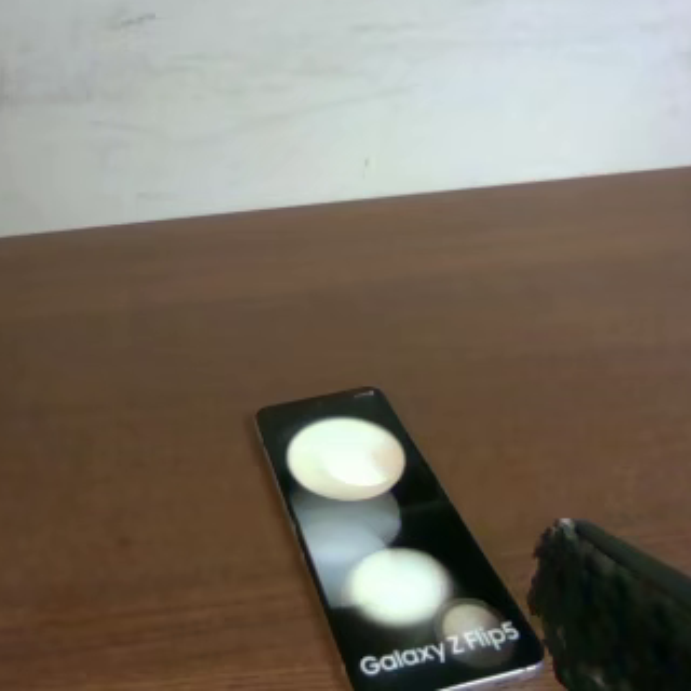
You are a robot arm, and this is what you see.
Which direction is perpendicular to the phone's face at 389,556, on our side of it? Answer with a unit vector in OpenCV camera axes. [-0.01, -0.82, -0.57]
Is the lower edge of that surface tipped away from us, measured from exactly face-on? no
